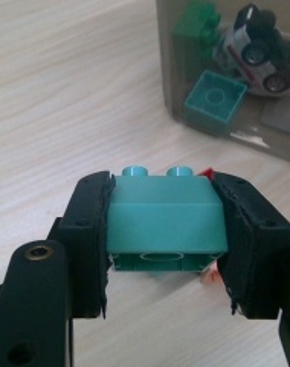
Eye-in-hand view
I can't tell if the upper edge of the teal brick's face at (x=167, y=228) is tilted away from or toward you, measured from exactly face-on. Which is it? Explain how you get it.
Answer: Normal (right, down, forward): [0.06, -0.40, -0.92]
Result: Away from me
